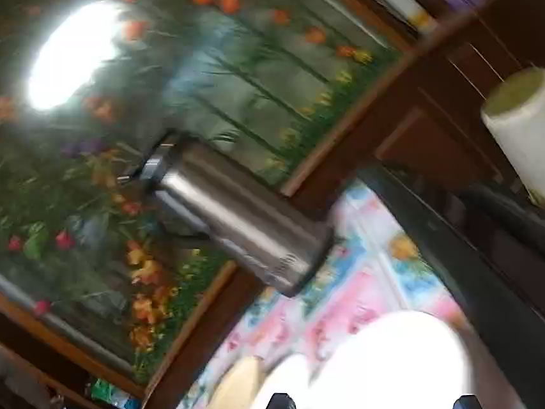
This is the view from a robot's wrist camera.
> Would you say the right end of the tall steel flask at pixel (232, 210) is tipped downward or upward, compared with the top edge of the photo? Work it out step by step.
Ends: right (316, 270); left (149, 152)
Result: Downward.
